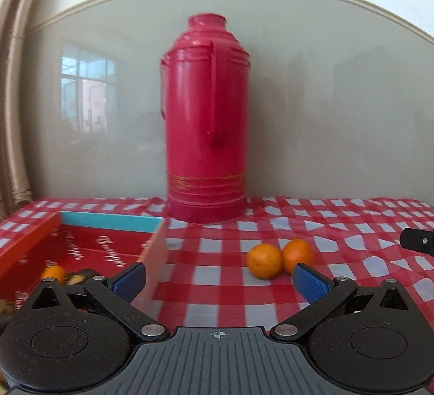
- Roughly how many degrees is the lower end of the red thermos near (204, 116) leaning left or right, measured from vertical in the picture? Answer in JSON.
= {"direction": "none", "degrees": 0}
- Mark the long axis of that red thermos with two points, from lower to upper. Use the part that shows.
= (206, 223) and (204, 13)
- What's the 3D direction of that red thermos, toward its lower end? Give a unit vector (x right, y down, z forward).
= x=0.00, y=0.92, z=0.38
